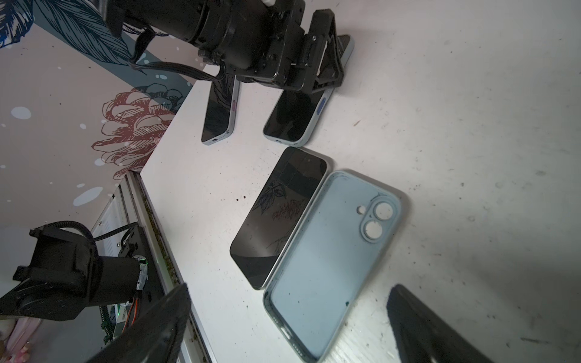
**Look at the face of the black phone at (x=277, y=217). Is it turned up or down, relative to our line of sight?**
Up.

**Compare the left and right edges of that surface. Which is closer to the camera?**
The right edge.

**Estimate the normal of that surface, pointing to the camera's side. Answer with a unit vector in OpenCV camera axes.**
x=-0.53, y=-0.31, z=-0.79

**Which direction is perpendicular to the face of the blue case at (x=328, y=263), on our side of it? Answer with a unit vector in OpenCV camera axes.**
x=-0.51, y=-0.32, z=-0.80

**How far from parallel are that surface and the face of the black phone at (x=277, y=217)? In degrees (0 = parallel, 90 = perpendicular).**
2 degrees.

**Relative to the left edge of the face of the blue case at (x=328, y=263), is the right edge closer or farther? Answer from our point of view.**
Closer.

